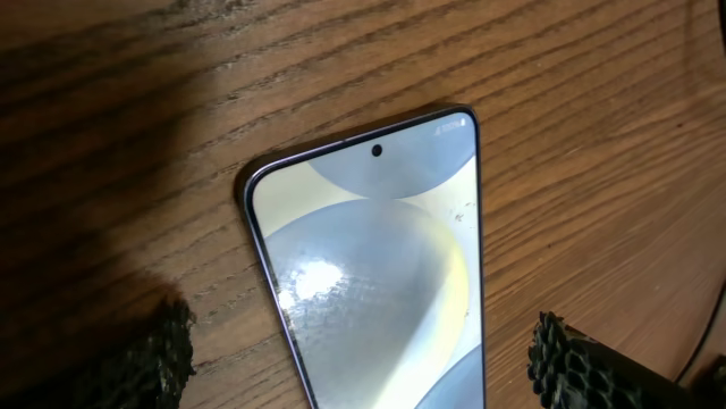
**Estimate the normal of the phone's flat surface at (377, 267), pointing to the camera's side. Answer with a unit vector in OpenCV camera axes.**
x=0.48, y=0.31, z=-0.82

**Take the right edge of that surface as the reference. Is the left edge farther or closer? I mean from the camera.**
closer

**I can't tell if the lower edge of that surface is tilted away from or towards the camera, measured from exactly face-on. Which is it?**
away from the camera

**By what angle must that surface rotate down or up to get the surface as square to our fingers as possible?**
turn it 6 deg down

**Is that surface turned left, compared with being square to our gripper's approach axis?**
no

